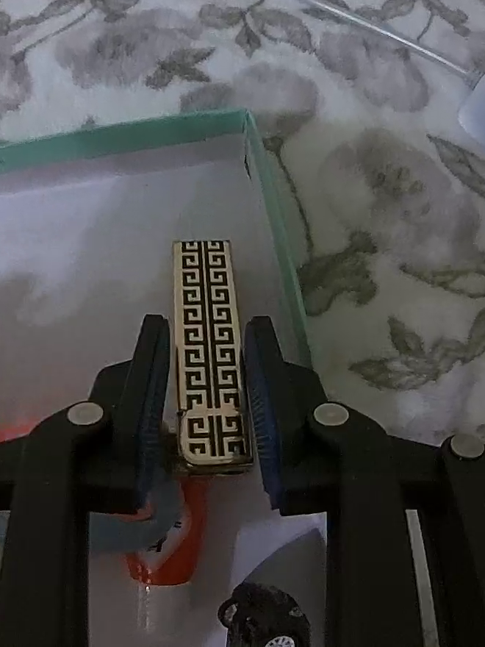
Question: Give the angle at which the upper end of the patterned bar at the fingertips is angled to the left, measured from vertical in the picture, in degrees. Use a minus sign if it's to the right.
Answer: 3

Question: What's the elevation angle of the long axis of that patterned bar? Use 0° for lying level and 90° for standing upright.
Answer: 12°

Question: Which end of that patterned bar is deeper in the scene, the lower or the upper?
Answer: the upper end

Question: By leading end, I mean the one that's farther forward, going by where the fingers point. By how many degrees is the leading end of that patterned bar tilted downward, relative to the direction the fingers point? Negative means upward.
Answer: -35

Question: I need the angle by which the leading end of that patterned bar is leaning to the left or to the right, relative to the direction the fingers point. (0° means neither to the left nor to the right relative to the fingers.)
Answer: to the left by 3°

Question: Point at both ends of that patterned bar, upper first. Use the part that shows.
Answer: (202, 240) and (215, 472)

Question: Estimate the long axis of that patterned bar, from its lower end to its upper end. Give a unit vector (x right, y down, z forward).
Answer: [-0.10, -0.90, 0.42]

